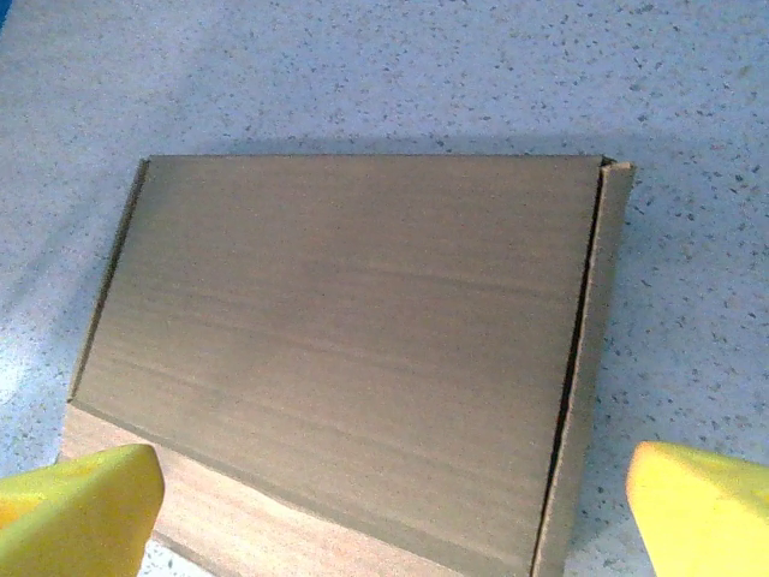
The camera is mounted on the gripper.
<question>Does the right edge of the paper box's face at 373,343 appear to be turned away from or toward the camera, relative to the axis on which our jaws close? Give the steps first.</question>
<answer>Normal (right, down, forward): (-0.42, -0.23, -0.88)
Line between the fingertips: (1.00, -0.01, -0.01)
Result: Toward</answer>
